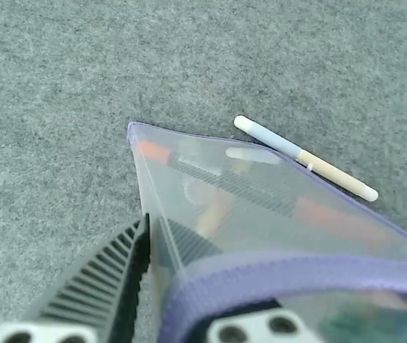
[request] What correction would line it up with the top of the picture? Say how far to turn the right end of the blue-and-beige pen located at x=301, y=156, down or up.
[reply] turn it up by 30°
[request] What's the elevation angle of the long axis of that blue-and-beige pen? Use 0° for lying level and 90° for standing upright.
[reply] 3°
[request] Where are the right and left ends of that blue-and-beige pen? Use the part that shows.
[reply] x=376, y=199 and x=235, y=118
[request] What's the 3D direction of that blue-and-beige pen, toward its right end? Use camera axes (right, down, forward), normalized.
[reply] (0.86, 0.50, 0.03)
